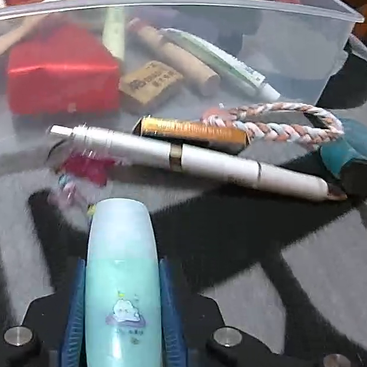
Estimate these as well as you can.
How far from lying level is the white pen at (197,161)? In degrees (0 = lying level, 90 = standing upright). 4°.
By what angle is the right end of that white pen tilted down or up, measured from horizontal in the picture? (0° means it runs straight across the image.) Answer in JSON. {"direction": "down", "degrees": 13}
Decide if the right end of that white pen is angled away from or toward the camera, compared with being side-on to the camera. Away.
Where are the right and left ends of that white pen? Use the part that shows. (343,196) and (50,130)
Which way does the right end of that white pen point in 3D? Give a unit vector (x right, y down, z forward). [0.96, 0.21, 0.16]
